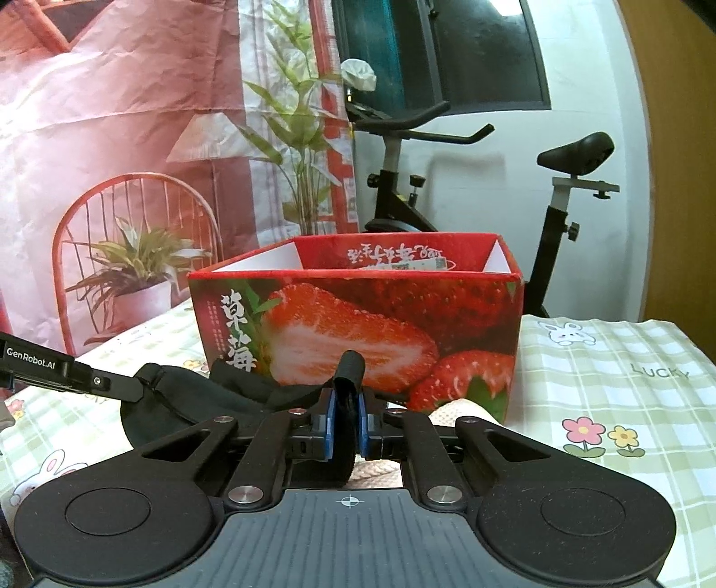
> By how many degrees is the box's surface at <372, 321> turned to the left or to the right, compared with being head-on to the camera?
19 deg to the left
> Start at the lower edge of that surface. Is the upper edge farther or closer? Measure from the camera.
closer
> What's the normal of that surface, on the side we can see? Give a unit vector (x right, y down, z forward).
[-0.33, 0.29, -0.90]
